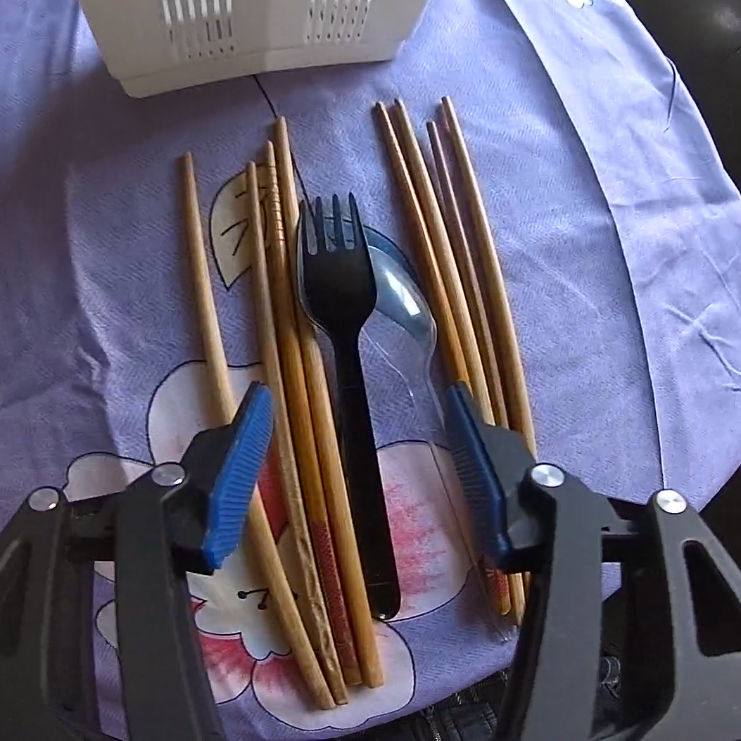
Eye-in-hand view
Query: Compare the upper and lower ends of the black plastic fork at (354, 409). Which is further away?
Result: The lower end
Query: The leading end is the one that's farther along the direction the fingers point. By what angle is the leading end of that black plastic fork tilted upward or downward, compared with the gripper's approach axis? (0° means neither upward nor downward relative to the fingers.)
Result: 67° upward
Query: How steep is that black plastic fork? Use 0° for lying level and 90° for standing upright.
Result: 4°
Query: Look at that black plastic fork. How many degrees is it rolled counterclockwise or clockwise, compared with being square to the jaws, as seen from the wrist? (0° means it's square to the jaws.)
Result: 8° counterclockwise
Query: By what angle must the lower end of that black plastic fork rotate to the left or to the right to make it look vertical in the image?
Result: Turn it 8° to the left
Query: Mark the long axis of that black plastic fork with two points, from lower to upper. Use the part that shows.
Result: (385, 619) and (327, 195)
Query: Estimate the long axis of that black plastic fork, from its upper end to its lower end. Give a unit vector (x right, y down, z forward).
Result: (0.13, 0.99, 0.07)
